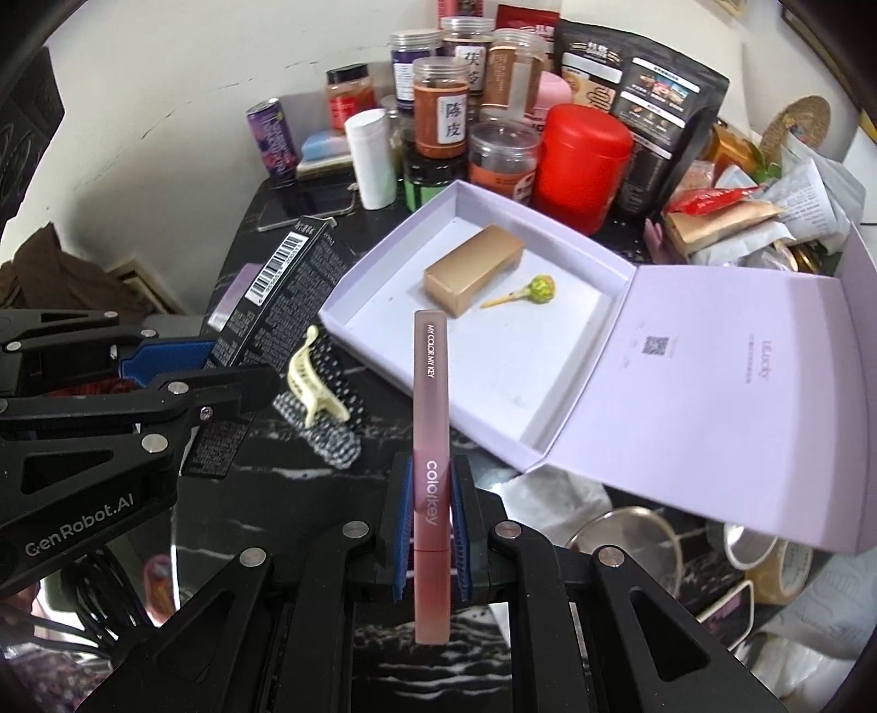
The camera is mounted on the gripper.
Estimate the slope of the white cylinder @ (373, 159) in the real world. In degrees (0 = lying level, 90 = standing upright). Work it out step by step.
Ends: upper (365, 110); lower (382, 208)
Axis, lower to upper (right, down, forward): [-0.01, -0.45, -0.89]
Up: [-0.03, -0.45, -0.89]
Result: 89 deg

